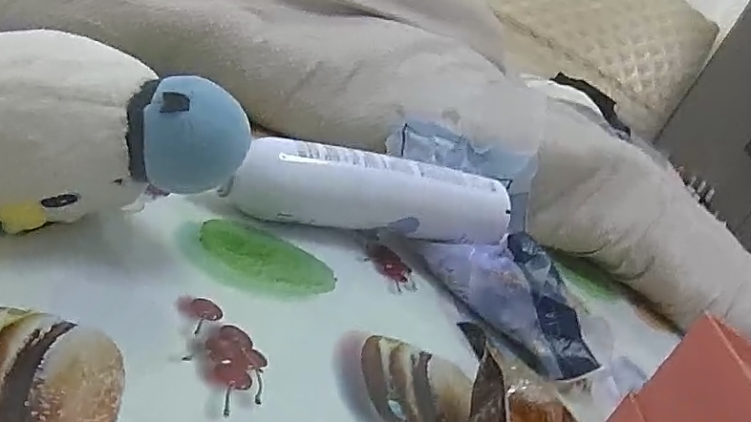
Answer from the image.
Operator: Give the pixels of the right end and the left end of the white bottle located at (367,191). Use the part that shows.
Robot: (510,216) and (222,176)
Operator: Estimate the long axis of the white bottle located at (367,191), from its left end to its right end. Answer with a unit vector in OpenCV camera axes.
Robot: x=0.90, y=0.11, z=0.43
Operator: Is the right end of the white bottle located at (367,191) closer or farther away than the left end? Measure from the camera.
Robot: Farther away.
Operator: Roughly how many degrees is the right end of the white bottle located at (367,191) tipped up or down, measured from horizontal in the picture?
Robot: Down by 8°.
